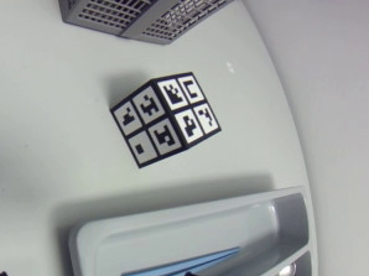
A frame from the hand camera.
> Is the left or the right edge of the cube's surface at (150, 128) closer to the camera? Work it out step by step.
Normal (right, down, forward): [-0.54, 0.28, -0.80]
Result: Right.
